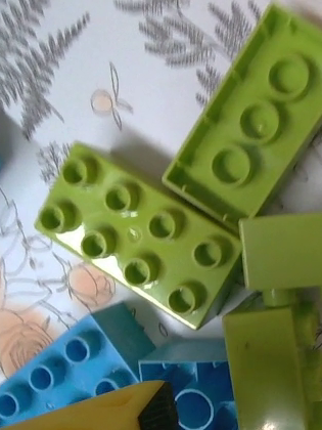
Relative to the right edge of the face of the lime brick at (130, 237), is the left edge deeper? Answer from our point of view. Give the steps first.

Normal (right, down, forward): (-0.40, -0.05, -0.91)
Result: yes

